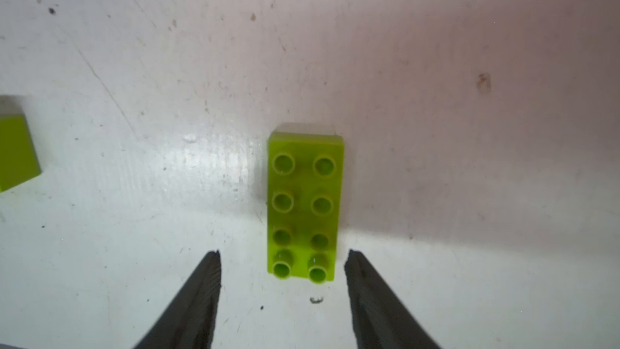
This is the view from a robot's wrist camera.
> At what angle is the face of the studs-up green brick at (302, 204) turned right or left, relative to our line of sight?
Left by 5°
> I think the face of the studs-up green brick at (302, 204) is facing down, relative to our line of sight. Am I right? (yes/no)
Yes
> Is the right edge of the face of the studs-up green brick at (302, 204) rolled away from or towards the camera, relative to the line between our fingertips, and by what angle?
Towards by 9°
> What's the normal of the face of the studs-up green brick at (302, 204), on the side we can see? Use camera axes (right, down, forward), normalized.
x=-0.04, y=0.46, z=-0.89
